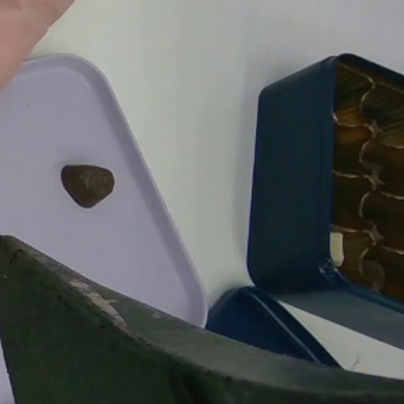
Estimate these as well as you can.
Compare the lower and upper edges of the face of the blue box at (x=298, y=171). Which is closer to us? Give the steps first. Normal (right, down, forward): (-0.71, -0.36, -0.61)
Result: The lower edge
